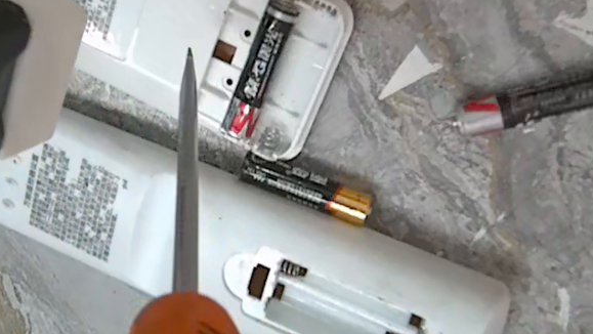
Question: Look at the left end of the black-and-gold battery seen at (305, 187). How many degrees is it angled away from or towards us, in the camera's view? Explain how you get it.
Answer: Ends: left (242, 164); right (370, 211)
Axis, right to left (right, down, forward): (-0.93, -0.32, 0.15)
Result: away from us by 8 degrees

